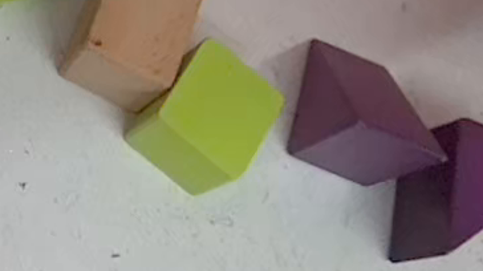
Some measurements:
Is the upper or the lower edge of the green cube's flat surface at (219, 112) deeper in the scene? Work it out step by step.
Normal (right, down, forward): [0.41, -0.19, -0.89]
Result: upper
